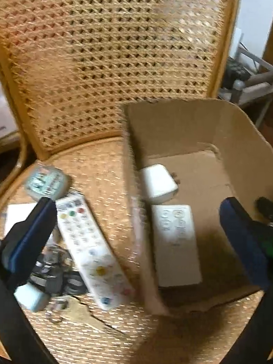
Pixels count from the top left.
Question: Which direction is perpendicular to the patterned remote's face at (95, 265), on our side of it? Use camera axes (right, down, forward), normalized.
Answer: x=0.07, y=-0.54, z=-0.84

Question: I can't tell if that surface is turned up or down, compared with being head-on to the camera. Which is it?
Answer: Up.

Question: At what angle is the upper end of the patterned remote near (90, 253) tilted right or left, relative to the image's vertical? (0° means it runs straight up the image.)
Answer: 27 deg left.

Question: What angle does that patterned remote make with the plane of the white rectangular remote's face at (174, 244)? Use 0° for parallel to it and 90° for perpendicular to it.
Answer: 2 deg.

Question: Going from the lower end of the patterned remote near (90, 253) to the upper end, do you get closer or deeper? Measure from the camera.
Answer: Deeper.

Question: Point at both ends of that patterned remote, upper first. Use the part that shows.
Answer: (64, 197) and (120, 306)

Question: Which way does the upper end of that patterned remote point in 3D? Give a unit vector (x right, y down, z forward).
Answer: x=-0.50, y=-0.74, z=0.44

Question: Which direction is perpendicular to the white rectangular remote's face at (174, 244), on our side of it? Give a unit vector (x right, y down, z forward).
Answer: x=0.07, y=-0.59, z=-0.81

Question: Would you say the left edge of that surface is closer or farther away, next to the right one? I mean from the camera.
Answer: Closer.

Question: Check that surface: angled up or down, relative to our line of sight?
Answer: Up.

